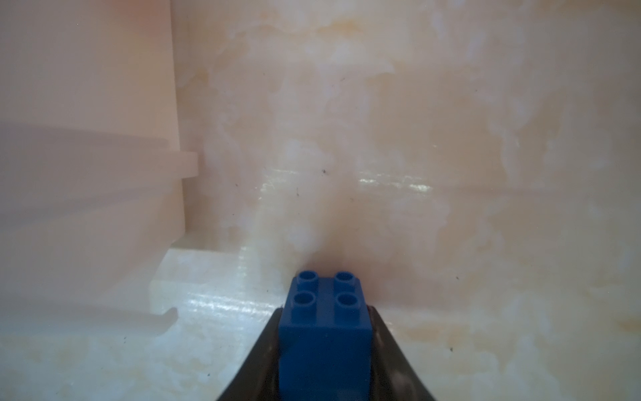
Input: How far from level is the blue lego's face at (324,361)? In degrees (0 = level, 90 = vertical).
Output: 7 deg
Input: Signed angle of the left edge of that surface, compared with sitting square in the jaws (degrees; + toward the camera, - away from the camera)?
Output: -1
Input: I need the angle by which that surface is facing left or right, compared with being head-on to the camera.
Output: 0 deg
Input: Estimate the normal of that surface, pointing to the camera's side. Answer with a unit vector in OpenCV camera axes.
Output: (-0.02, 0.06, -1.00)
